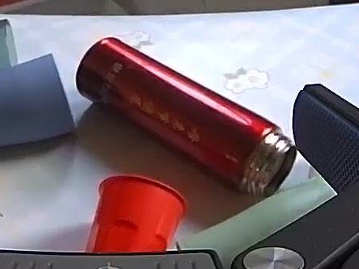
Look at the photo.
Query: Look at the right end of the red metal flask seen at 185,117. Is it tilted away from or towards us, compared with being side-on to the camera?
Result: towards
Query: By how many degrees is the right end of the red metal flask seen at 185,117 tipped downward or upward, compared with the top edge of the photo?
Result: down by 31 degrees
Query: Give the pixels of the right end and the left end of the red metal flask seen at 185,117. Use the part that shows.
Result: 287,177 and 83,55
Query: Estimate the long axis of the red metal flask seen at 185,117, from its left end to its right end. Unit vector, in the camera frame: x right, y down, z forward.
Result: [0.76, 0.48, -0.43]
